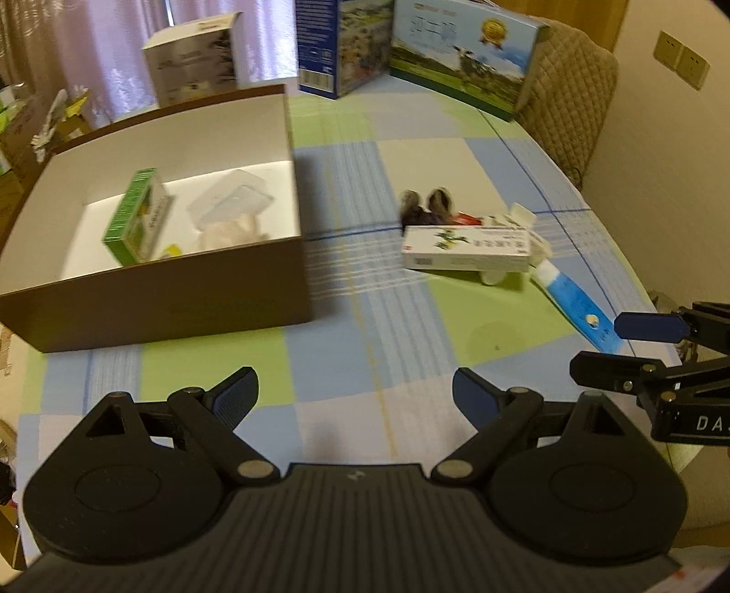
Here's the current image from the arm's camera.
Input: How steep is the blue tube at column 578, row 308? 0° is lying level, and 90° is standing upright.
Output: 9 deg
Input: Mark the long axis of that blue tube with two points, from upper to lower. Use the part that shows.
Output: column 537, row 265 and column 617, row 352
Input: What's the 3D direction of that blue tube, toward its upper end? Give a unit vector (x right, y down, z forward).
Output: [-0.71, -0.68, 0.18]
